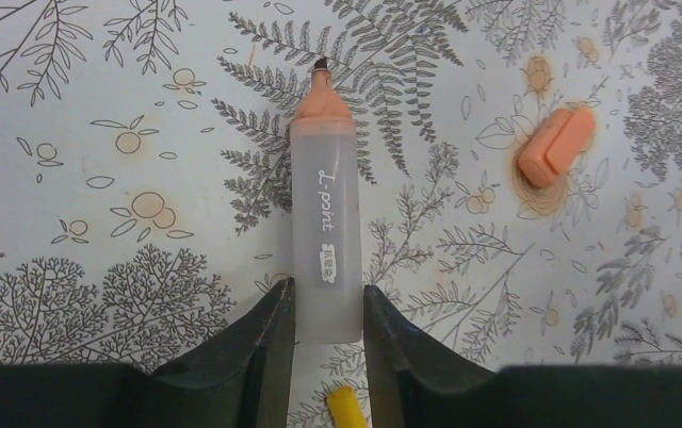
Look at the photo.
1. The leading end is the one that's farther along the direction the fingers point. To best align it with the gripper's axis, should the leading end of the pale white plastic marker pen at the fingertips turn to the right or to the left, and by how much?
Turn it 1 deg to the right.
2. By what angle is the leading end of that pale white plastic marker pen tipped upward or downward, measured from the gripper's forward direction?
35 deg upward.
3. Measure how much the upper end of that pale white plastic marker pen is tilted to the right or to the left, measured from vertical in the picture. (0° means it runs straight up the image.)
1 deg to the left.
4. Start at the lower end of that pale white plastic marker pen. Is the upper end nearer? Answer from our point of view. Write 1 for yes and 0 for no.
0
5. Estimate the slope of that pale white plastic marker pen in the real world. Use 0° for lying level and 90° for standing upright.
2 deg.
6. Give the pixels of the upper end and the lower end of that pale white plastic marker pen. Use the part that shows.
(323, 59) and (327, 342)
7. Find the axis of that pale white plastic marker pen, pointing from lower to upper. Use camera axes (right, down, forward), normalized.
[-0.02, -0.99, 0.14]
